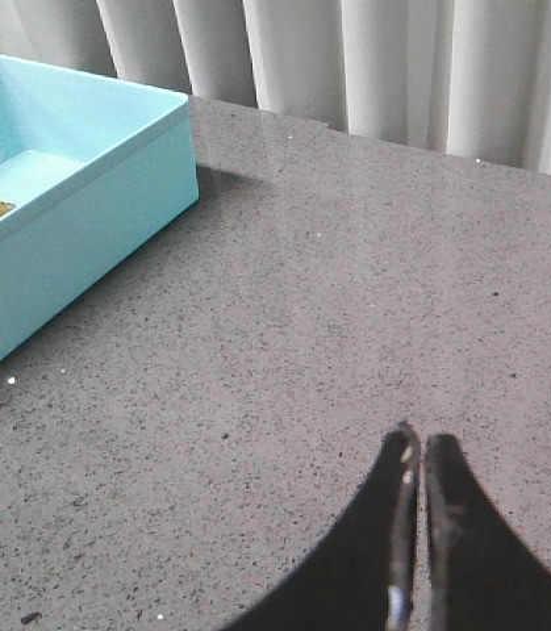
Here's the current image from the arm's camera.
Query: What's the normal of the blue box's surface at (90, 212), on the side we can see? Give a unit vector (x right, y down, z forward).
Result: (0.85, 0.33, -0.40)
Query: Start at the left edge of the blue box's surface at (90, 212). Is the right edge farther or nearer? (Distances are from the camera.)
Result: Farther
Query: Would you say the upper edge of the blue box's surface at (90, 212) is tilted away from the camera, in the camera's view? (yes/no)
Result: No
